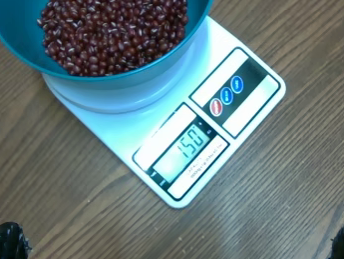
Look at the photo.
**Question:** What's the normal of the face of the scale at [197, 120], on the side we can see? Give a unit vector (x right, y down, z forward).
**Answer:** [0.01, -0.17, -0.99]

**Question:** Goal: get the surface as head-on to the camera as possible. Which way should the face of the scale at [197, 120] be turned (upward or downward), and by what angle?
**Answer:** turn it 11° down

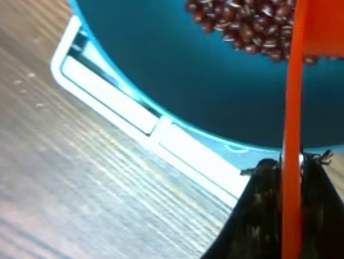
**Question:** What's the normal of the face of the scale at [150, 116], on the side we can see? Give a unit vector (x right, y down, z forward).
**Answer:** [-0.43, 0.38, -0.82]

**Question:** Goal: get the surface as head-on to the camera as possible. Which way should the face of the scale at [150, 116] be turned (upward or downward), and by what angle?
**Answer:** turn it 23° up

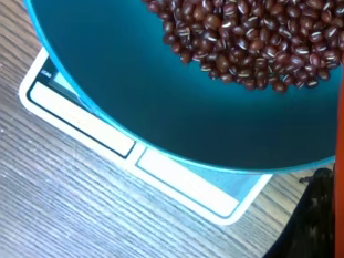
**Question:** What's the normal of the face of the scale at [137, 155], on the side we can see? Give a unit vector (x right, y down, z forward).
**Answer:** [-0.41, 0.37, -0.83]

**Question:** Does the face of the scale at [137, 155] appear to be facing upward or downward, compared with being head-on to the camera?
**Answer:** down

